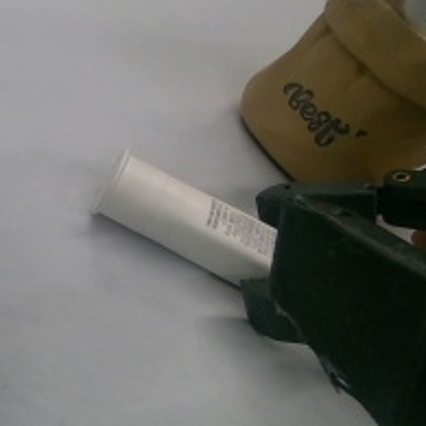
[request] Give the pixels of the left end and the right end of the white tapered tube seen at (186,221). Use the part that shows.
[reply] (109,179) and (271,266)
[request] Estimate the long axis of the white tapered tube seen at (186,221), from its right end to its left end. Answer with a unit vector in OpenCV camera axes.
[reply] [-0.83, -0.47, -0.28]
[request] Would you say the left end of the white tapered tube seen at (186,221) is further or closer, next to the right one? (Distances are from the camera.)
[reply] closer
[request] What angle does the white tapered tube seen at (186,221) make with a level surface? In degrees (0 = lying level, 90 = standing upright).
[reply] 3 degrees
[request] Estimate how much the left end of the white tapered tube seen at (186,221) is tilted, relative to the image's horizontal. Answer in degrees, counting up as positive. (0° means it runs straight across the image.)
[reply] 28
